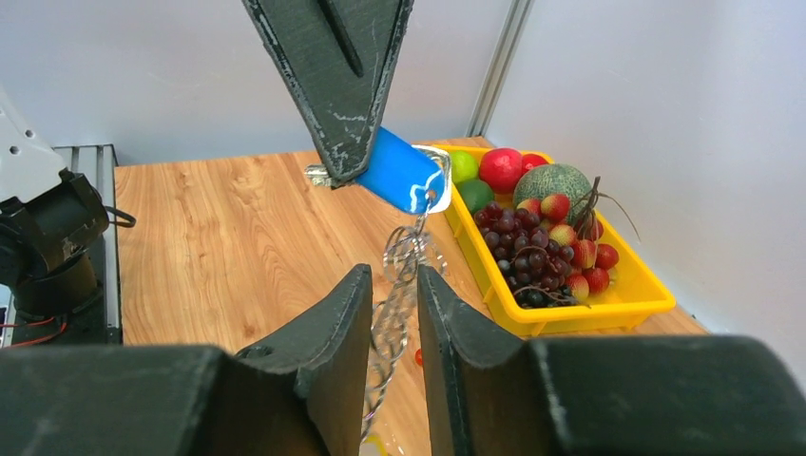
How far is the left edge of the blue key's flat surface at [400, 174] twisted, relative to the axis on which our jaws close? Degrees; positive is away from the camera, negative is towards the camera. -6
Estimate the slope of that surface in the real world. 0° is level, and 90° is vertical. 52 deg
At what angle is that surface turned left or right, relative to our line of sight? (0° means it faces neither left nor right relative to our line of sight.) Right by 5 deg
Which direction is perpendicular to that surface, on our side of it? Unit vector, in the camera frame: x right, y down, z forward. [0.09, 0.03, -1.00]
